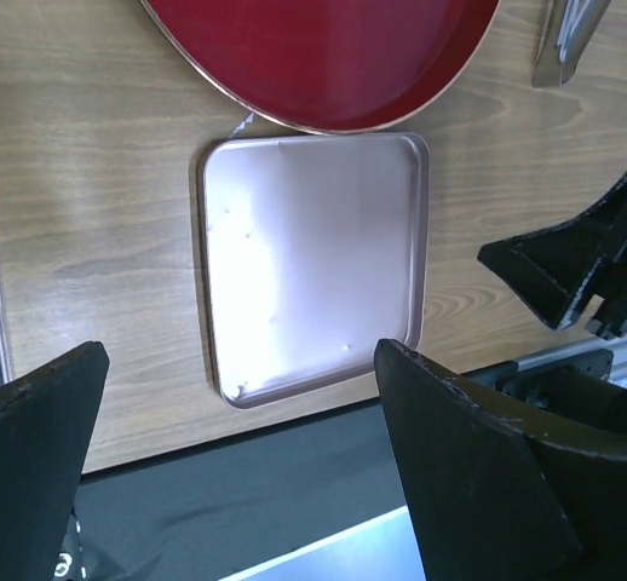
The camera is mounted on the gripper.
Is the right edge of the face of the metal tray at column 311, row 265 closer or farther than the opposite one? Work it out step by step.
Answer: Normal (right, down, forward): x=0.56, y=0.23, z=-0.80
Result: Farther.
